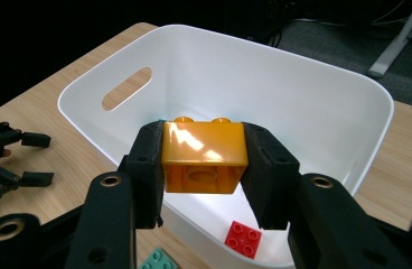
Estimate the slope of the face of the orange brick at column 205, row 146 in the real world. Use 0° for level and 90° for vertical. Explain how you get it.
Normal (right, down, forward): (0.08, -0.56, -0.83)
Up: (-0.08, -0.63, -0.77)
Result: 11 degrees
